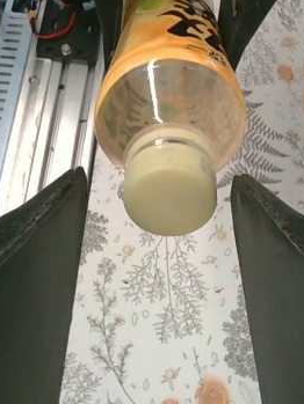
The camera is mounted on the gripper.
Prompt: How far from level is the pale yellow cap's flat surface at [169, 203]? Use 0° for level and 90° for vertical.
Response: 52°

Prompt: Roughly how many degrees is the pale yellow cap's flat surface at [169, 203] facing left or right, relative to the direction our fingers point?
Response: right by 2°

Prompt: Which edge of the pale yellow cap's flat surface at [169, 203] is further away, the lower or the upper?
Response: the lower edge

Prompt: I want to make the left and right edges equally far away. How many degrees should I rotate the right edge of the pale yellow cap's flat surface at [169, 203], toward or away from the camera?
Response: turn it toward the camera by 3°

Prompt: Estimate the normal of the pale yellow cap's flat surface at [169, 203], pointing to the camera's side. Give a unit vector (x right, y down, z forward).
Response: (0.01, 0.62, -0.78)

